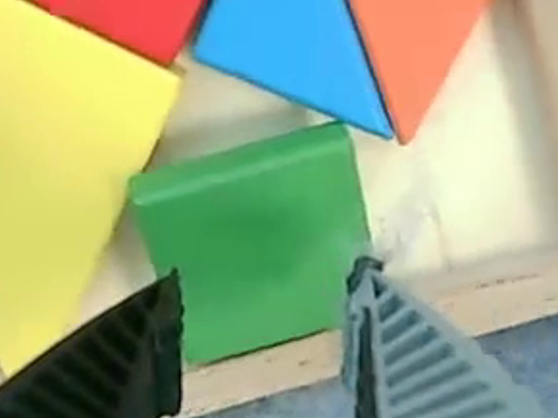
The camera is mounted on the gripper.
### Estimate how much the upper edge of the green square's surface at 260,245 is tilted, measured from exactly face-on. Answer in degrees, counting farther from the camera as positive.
-29

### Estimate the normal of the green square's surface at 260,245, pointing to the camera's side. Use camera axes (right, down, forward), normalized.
[0.08, 0.45, -0.89]

